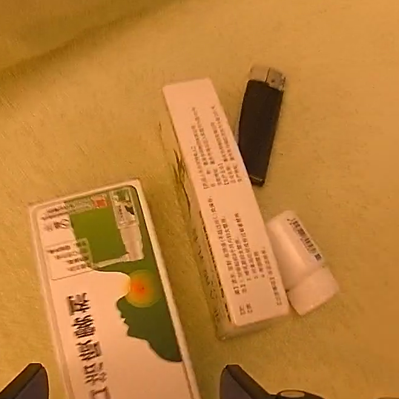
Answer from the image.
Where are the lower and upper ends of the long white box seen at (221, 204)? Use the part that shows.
(255, 330) and (182, 80)

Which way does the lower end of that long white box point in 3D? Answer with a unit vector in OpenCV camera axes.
x=0.25, y=0.91, z=-0.32

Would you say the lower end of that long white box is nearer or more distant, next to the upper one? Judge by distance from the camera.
Nearer.

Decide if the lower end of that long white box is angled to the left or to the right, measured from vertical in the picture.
Right.

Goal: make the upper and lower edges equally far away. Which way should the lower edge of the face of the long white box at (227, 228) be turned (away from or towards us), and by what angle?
Turn it away from us by 18°.

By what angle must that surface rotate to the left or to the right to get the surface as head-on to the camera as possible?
Turn it left by 10°.

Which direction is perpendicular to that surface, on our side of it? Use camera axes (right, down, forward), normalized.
x=0.10, y=-0.36, z=-0.93

